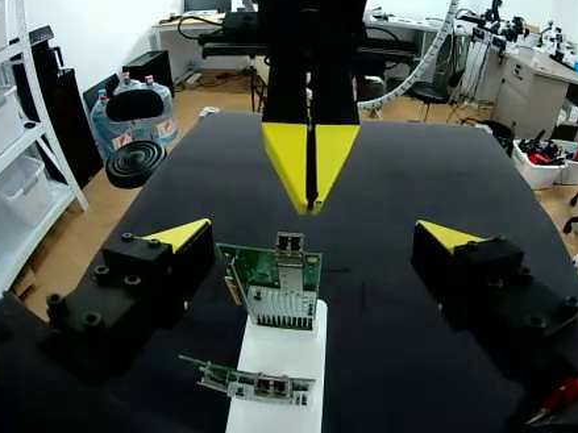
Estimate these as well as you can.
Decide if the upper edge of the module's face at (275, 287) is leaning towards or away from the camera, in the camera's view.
Towards.
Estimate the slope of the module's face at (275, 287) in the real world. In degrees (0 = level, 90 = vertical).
84°.
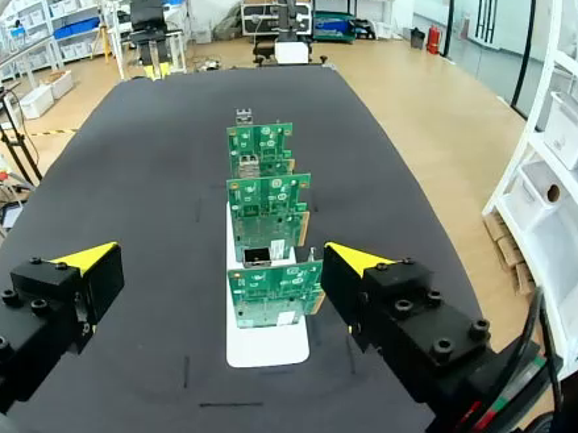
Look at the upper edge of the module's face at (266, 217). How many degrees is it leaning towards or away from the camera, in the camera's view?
Towards by 50°.
